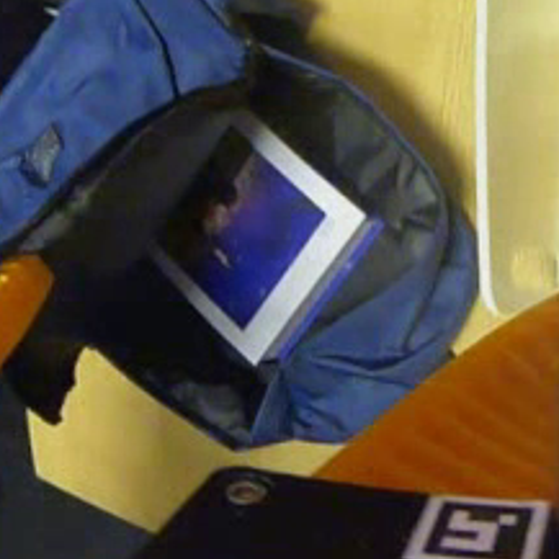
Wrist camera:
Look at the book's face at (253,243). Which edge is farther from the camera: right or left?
left

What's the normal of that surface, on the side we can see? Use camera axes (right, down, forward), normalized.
(-0.53, 0.06, -0.85)

